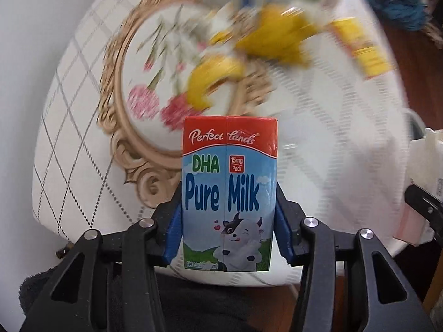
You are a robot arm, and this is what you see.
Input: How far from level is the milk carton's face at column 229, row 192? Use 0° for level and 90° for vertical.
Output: 7 degrees.
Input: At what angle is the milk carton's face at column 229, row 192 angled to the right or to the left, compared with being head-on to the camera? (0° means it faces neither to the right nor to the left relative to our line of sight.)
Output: 0 degrees.
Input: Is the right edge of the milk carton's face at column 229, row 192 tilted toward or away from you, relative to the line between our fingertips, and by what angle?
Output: 2 degrees toward.
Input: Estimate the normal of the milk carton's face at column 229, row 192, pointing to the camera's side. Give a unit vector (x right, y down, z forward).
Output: x=-0.05, y=0.06, z=-1.00
